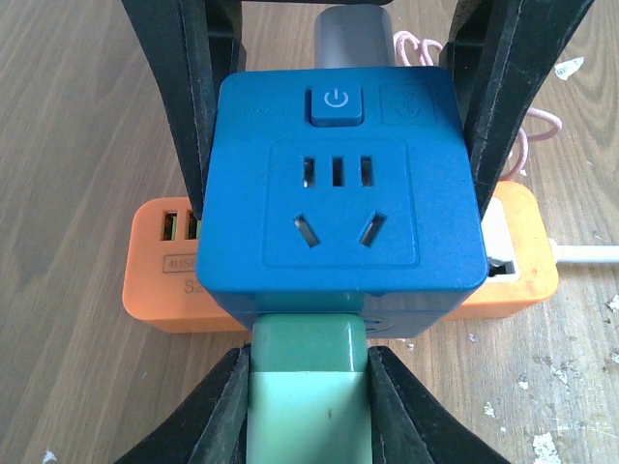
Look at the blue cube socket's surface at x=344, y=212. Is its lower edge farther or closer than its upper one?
Closer

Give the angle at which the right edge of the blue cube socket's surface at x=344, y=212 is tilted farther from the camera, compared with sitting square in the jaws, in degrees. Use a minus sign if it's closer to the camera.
-2

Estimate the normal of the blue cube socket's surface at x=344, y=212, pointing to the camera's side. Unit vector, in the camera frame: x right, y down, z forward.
x=-0.04, y=-0.42, z=-0.91

